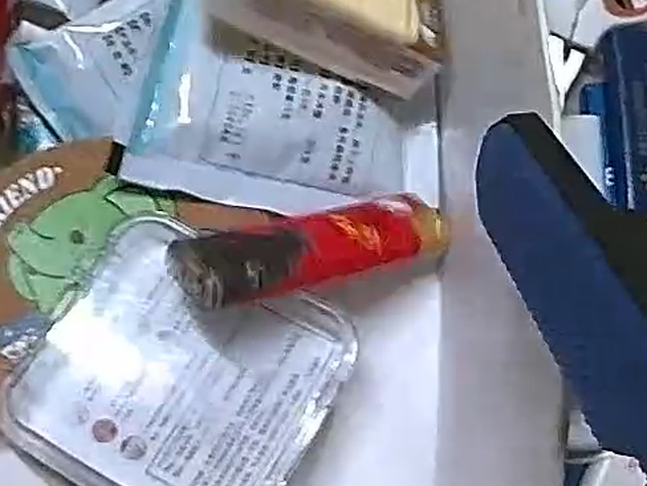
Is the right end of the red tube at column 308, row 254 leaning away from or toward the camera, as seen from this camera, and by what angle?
38° away from the camera

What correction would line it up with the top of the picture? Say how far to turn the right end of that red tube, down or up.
turn it 13° down

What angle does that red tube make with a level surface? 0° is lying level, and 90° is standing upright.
31°

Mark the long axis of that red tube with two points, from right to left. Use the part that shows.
column 442, row 219 and column 172, row 282

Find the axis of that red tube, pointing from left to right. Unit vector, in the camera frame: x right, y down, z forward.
x=0.77, y=-0.17, z=0.61

